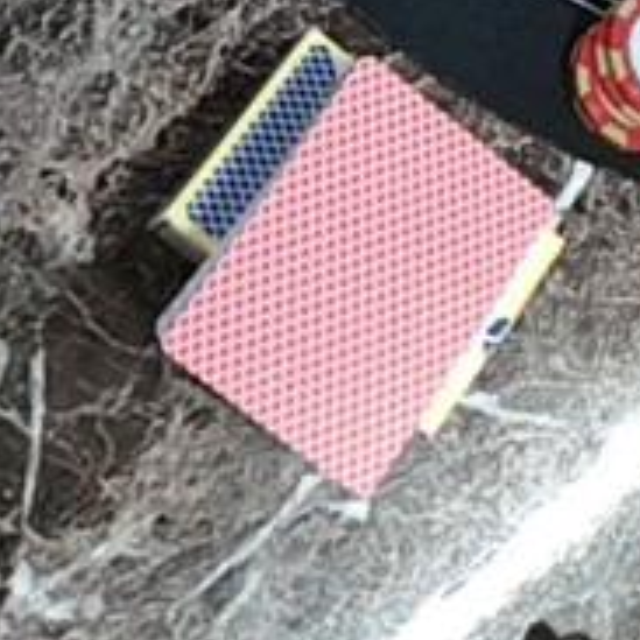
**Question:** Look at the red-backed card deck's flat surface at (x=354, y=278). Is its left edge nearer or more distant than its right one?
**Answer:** nearer

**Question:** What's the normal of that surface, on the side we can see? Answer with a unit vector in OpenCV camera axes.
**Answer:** x=0.30, y=-0.02, z=-0.95

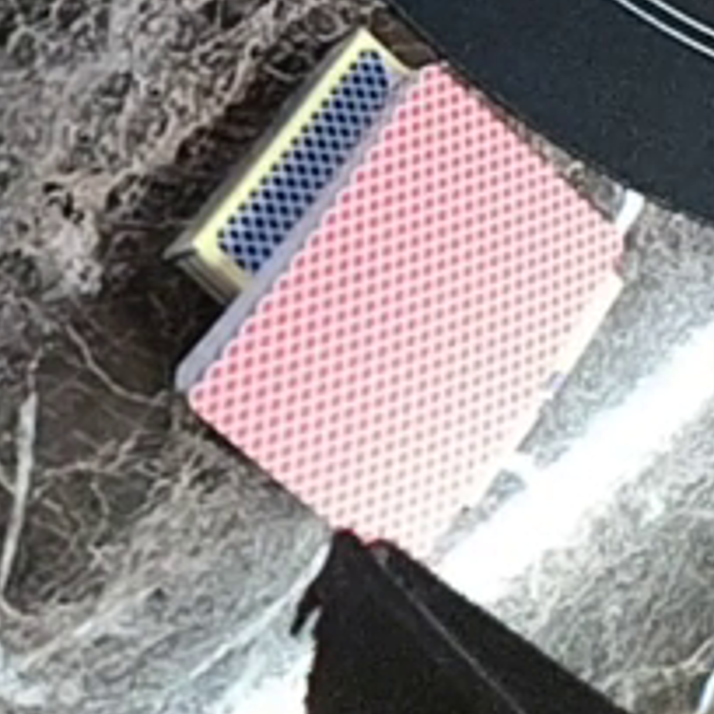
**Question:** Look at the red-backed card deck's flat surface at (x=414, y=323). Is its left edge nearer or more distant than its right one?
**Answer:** nearer

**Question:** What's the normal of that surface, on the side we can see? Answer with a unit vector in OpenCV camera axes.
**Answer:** x=0.40, y=0.01, z=-0.92

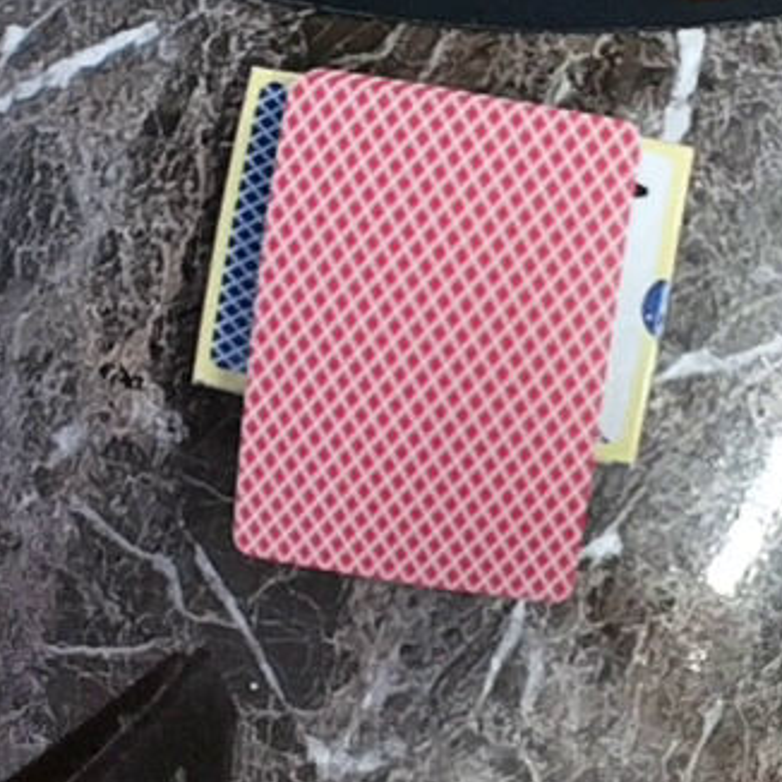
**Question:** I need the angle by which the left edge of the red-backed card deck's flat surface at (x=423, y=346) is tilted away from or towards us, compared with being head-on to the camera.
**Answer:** away from us by 5°

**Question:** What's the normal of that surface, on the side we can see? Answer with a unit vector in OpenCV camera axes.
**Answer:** x=-0.13, y=0.16, z=-0.98

